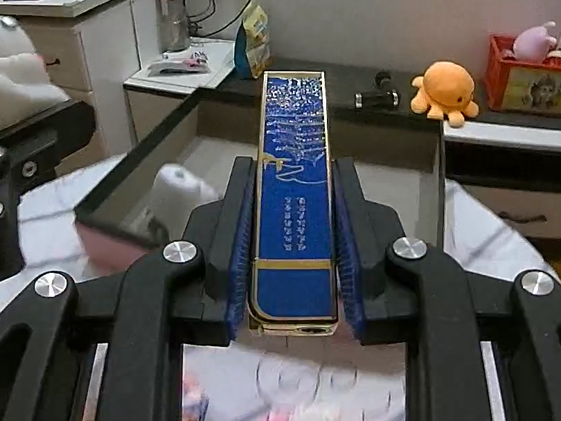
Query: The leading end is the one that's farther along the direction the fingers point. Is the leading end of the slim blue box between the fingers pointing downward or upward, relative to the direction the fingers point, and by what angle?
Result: Up by 25°.
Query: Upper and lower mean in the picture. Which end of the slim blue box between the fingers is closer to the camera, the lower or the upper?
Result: Lower.
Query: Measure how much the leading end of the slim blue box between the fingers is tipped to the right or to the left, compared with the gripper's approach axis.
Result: Right by 2°.
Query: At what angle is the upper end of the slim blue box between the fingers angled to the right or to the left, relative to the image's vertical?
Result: Right by 1°.
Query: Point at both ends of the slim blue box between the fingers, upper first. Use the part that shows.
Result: (297,71) and (291,334)
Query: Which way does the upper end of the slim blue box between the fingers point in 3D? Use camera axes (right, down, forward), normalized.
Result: [0.04, -0.86, 0.51]
